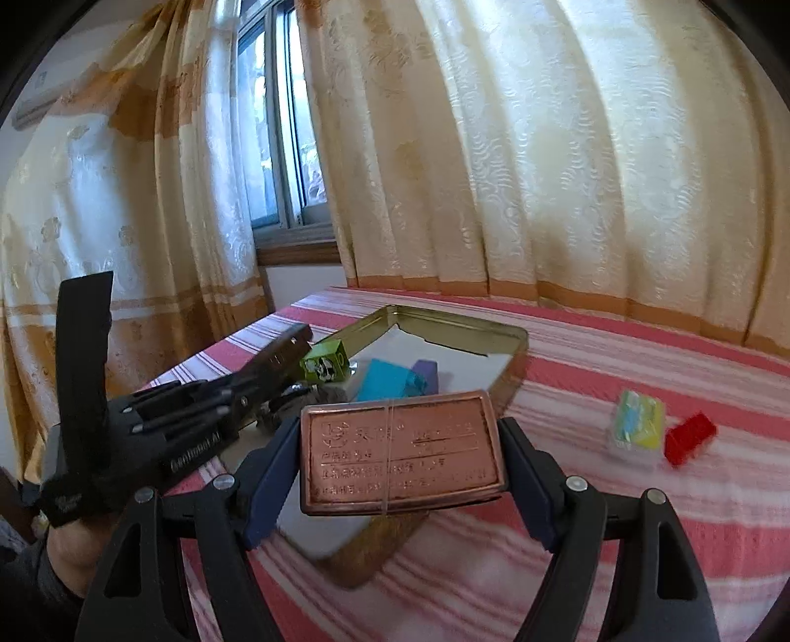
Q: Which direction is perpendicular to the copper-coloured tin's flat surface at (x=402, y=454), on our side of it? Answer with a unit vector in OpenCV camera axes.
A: (-0.06, -0.66, -0.75)
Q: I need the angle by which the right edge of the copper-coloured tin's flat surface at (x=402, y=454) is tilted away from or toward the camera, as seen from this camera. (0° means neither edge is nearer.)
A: toward by 2°
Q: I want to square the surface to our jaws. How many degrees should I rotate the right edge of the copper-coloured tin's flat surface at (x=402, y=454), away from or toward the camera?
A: turn it away from the camera by 3°
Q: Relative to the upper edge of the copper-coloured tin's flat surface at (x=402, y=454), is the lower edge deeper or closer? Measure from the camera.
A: closer
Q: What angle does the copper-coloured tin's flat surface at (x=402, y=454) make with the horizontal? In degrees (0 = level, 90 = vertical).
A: 26°
